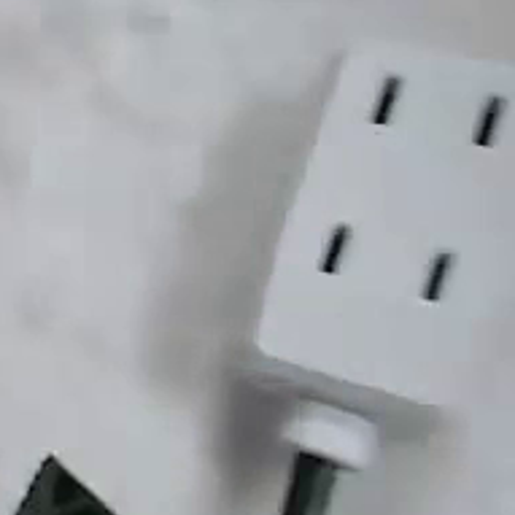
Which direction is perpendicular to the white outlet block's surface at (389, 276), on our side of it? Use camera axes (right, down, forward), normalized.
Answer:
(-0.02, -0.23, -0.97)
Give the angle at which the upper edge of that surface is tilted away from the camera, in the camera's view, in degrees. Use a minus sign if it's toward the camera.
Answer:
13
